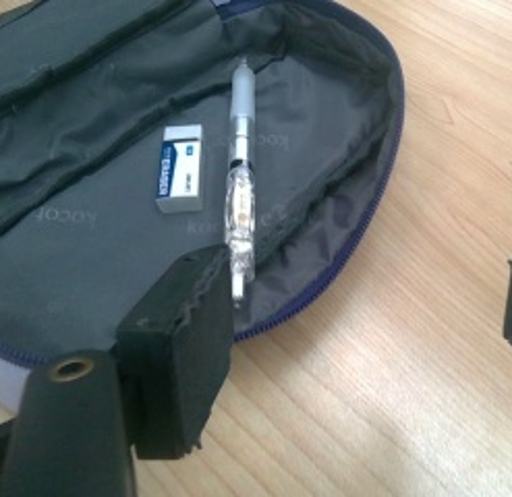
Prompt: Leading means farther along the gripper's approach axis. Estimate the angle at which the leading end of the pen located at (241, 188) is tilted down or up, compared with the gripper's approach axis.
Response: up by 42 deg

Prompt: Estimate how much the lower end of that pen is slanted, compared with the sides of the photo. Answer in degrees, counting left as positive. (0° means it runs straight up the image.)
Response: 0

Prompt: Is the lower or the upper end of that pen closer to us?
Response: lower

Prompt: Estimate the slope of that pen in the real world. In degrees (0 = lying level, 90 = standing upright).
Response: 0 deg

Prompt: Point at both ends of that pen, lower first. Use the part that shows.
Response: (241, 309) and (242, 58)

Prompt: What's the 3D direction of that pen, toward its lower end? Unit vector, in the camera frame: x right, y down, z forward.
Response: (0.01, 0.85, -0.52)

